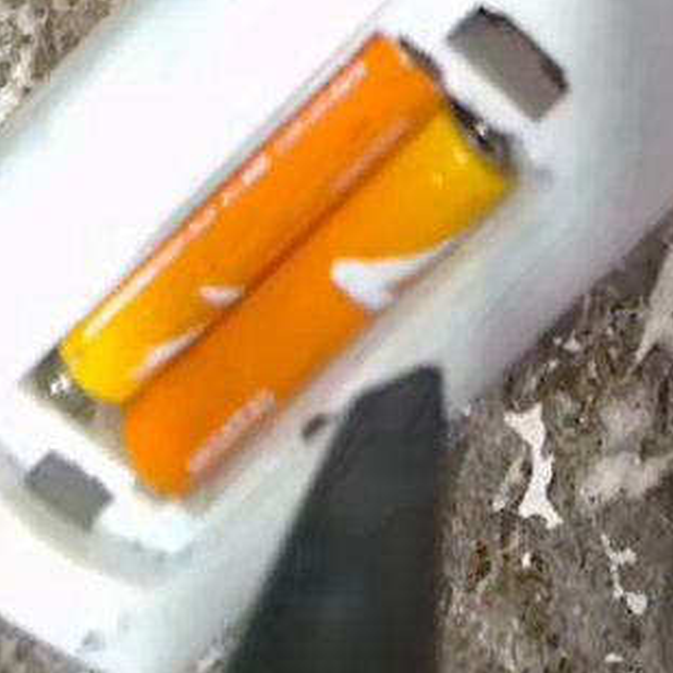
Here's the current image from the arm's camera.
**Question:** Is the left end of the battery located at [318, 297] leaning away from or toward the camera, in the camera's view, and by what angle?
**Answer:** 26° away

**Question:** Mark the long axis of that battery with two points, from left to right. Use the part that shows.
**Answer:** [137, 474] and [482, 137]

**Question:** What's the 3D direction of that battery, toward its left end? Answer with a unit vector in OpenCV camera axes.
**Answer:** (-0.69, 0.57, 0.44)

